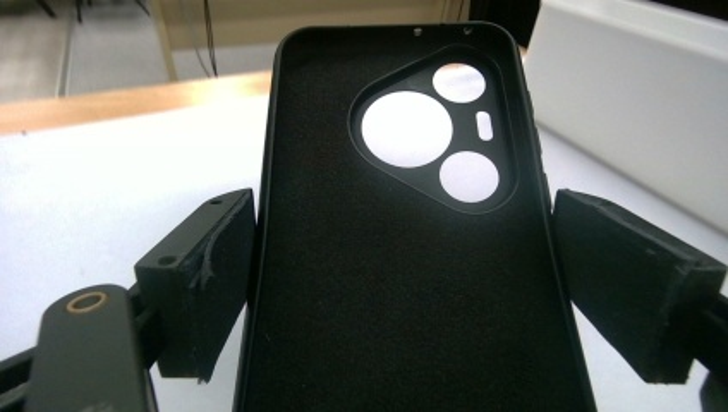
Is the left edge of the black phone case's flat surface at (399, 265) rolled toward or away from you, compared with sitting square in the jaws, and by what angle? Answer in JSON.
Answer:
{"direction": "none", "degrees": 0}
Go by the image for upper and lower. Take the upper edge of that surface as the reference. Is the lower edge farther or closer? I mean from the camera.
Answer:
Closer.
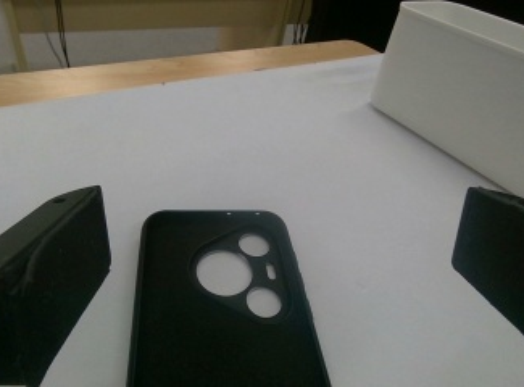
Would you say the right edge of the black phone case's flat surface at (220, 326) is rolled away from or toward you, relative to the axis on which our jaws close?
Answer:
Away.
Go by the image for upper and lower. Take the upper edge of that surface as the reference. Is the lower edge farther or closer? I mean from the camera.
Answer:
Closer.
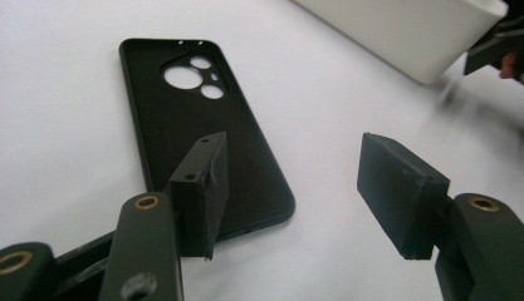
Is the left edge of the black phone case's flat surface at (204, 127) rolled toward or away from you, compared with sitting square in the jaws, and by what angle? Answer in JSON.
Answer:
{"direction": "toward", "degrees": 16}
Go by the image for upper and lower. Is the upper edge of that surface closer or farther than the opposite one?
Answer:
Farther.
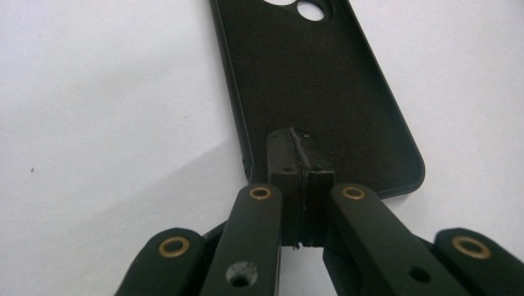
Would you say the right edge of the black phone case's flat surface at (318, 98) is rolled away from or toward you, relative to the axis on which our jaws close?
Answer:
Away.
